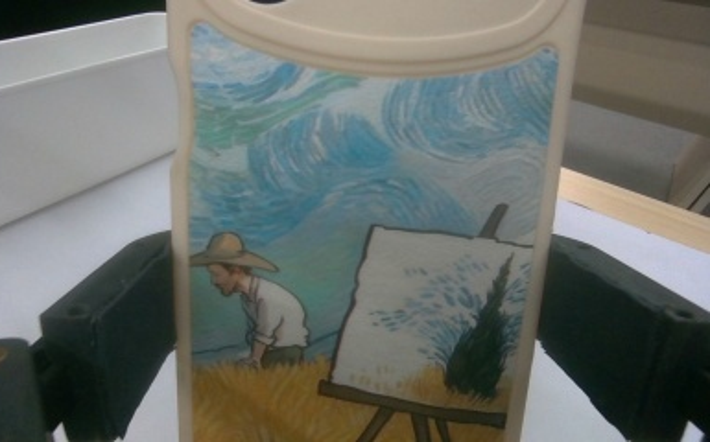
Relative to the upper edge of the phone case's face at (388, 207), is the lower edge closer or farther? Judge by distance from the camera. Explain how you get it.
Normal (right, down, forward): (0.11, 0.18, -0.98)
Result: Farther

